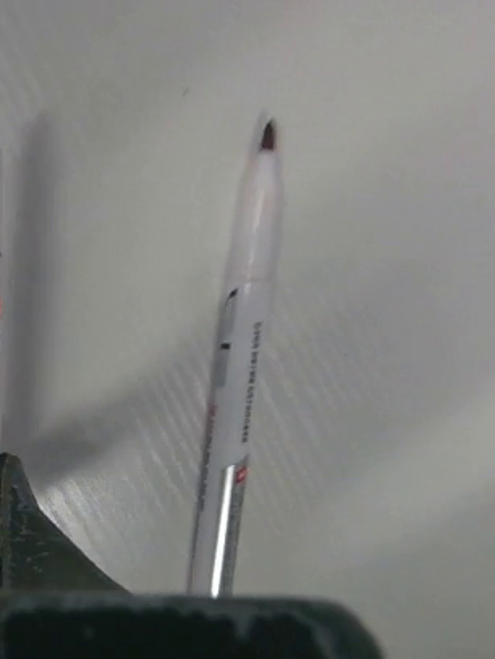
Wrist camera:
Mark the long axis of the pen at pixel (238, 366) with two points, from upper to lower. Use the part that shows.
(272, 121) and (204, 596)
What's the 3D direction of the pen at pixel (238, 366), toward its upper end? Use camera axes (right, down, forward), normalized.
[0.12, -0.99, -0.08]
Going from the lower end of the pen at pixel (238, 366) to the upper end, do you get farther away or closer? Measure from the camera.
Closer
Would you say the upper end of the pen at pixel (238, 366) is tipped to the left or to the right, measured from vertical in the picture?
To the right
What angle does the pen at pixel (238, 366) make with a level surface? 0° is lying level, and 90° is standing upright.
2 deg
